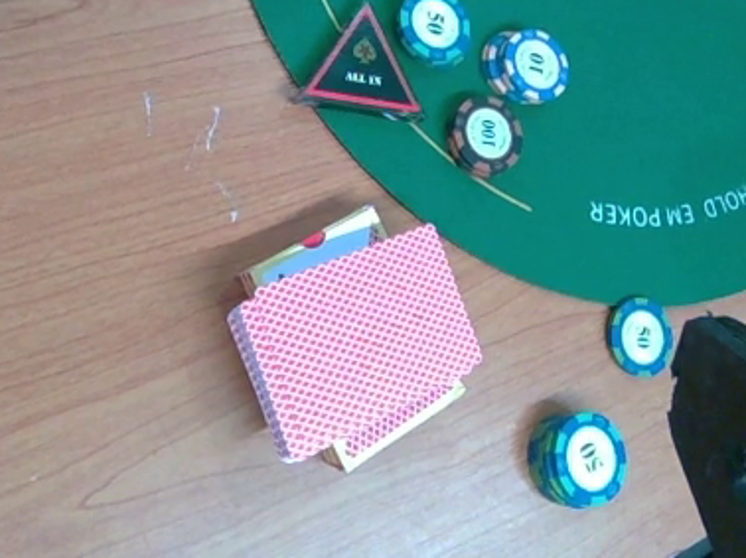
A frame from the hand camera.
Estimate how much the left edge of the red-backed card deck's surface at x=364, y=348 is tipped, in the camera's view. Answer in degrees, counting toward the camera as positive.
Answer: 24
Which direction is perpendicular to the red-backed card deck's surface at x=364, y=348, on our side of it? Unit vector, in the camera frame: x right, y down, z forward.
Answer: (0.41, -0.06, -0.91)
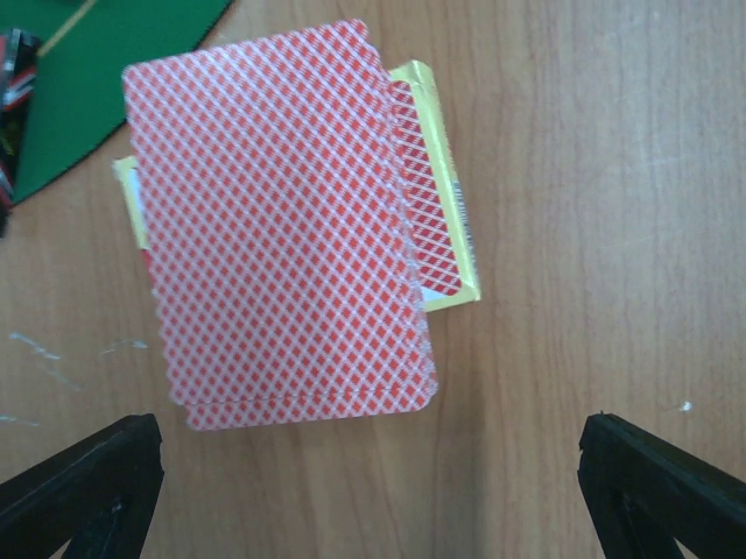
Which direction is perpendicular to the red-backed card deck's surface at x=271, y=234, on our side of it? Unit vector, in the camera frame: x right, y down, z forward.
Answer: (-0.12, 0.07, -0.99)
